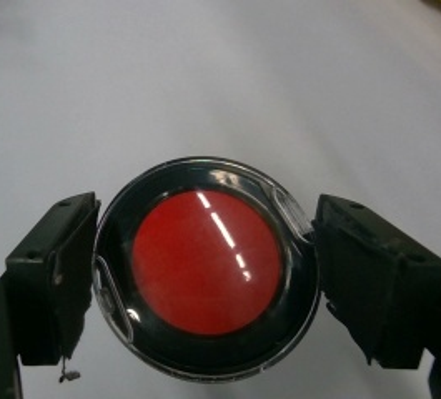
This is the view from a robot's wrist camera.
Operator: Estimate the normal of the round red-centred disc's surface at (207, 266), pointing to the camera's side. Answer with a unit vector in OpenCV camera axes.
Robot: x=0.08, y=-0.47, z=-0.88
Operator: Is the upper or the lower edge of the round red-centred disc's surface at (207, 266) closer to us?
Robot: The lower edge
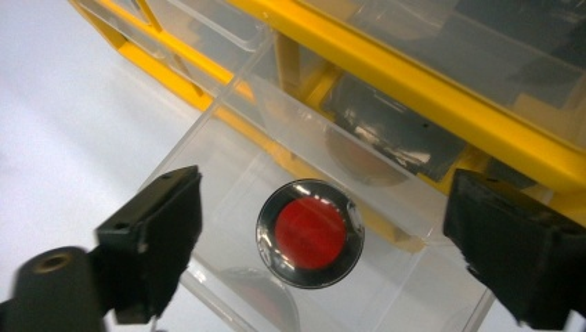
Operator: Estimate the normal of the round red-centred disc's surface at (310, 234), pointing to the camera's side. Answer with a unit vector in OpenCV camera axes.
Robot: x=-0.10, y=-0.25, z=-0.96
